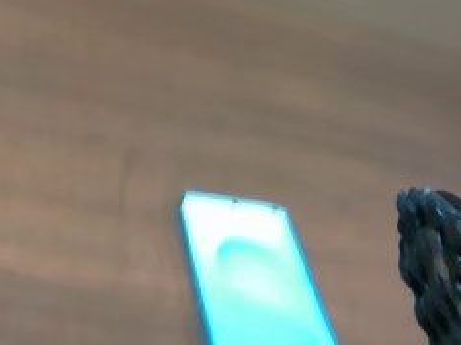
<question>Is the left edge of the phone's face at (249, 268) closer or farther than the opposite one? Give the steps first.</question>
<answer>Normal (right, down, forward): x=0.35, y=-0.70, z=-0.63
Result: closer</answer>
